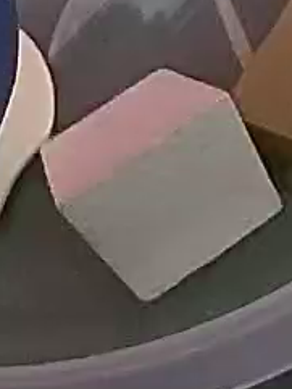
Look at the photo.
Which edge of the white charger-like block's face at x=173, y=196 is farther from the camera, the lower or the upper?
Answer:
Lower
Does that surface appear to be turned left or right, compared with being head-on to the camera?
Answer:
Right
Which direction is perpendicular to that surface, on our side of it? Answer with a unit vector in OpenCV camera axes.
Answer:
x=0.47, y=0.65, z=-0.59
